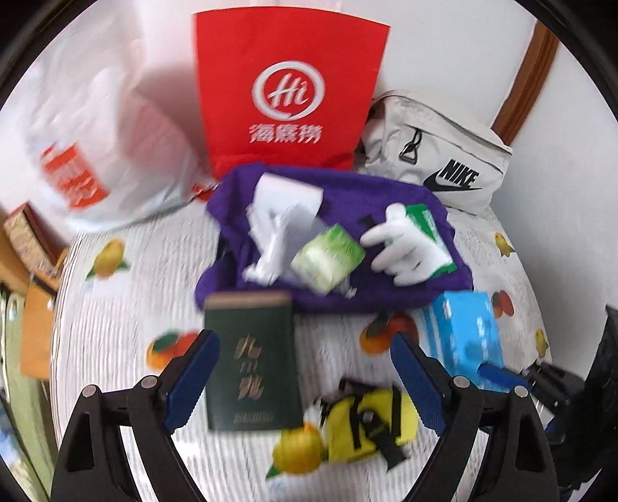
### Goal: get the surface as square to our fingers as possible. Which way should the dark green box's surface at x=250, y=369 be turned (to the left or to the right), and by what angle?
turn it to the left by 10°

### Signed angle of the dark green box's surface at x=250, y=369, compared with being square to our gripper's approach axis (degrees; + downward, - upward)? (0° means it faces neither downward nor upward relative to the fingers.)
-44

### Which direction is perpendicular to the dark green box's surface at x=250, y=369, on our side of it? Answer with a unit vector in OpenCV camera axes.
(0.15, -0.54, -0.83)

